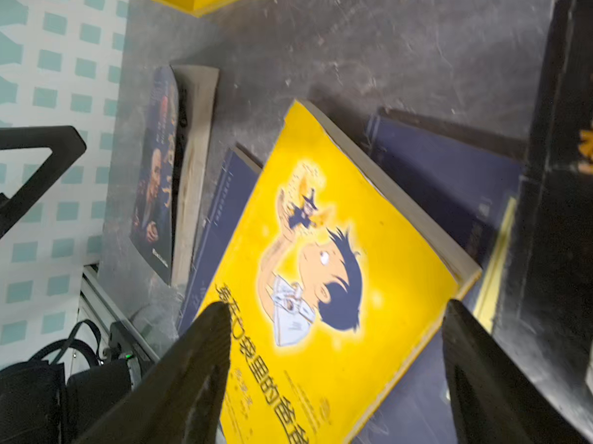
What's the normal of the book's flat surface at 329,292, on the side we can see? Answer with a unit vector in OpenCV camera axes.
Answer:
x=-0.79, y=0.04, z=-0.61
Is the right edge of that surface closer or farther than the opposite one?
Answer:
closer
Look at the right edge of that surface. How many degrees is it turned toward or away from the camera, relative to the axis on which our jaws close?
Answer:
46° toward the camera
